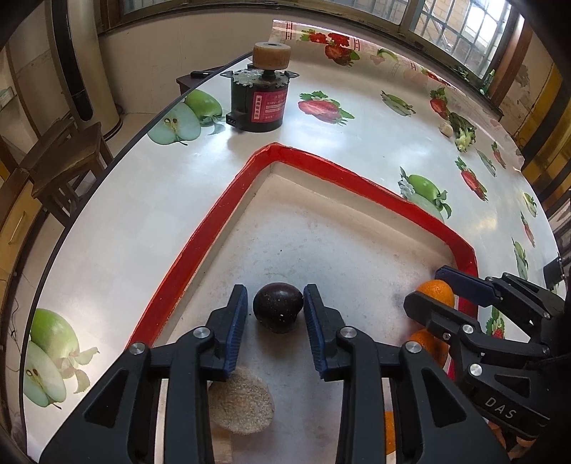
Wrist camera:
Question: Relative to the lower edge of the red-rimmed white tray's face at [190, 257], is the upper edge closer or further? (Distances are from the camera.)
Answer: closer

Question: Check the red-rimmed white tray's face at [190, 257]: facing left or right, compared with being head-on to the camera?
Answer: right

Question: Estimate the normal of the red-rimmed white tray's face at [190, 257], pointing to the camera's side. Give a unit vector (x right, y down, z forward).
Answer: x=0.91, y=0.29, z=-0.29

